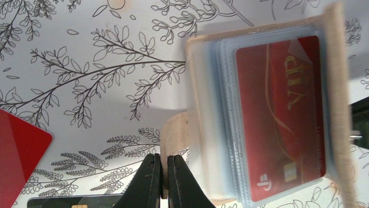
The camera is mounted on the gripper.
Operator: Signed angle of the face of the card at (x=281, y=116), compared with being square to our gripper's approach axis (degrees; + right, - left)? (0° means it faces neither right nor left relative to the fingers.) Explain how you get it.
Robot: Normal (right, down, forward): x=0.32, y=0.13, z=-0.94
Fingers: x=-0.08, y=-0.48, z=0.87
Result: 14
